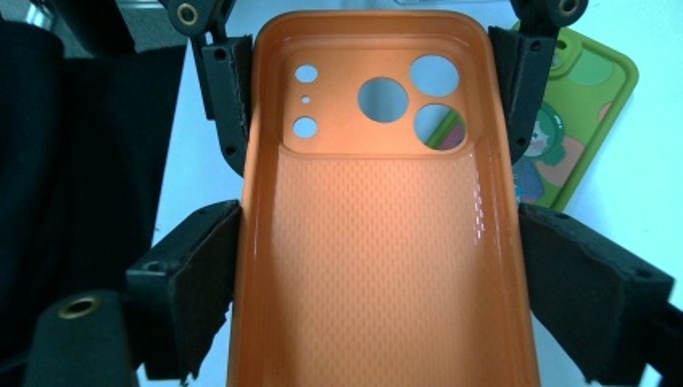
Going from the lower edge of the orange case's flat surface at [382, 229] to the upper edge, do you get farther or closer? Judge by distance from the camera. Farther
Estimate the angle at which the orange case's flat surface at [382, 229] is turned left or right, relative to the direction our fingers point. 1 deg left
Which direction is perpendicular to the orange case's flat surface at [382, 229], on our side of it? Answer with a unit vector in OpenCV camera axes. x=-0.01, y=-0.28, z=-0.96
